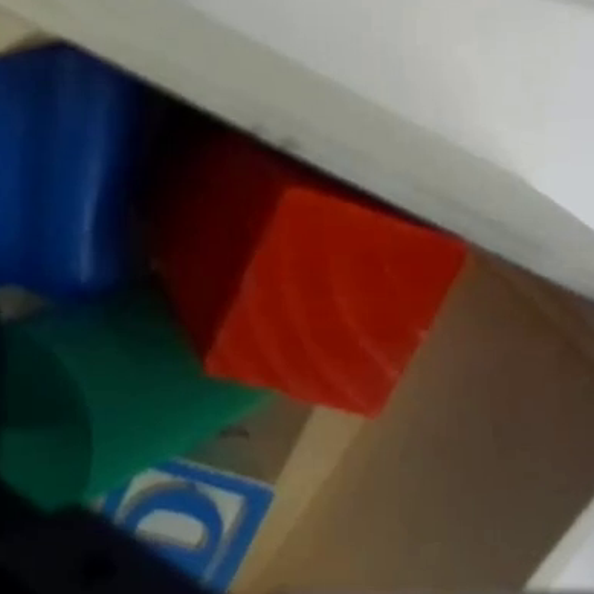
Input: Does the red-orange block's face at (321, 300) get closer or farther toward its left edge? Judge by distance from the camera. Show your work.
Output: Normal (right, down, forward): [0.31, 0.44, -0.84]
Result: Closer
